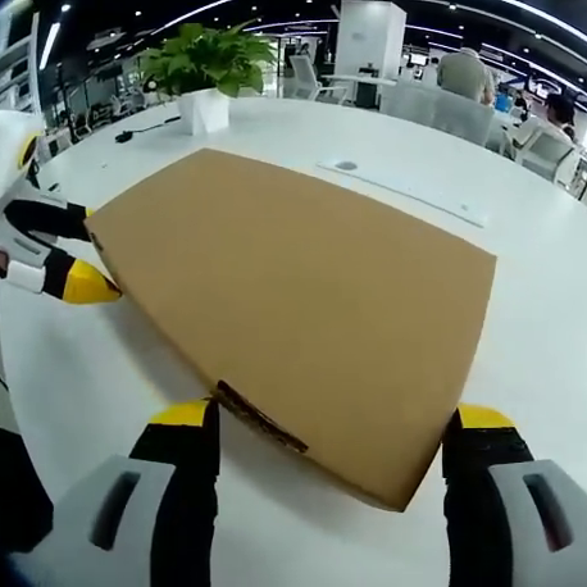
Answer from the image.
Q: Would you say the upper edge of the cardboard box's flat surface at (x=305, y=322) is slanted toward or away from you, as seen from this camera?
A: away
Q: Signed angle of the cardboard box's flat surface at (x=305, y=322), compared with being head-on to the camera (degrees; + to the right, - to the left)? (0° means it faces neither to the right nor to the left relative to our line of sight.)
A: -2
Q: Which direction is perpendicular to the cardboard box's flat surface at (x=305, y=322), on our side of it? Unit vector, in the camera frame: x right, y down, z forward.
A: [-0.07, -0.61, -0.79]
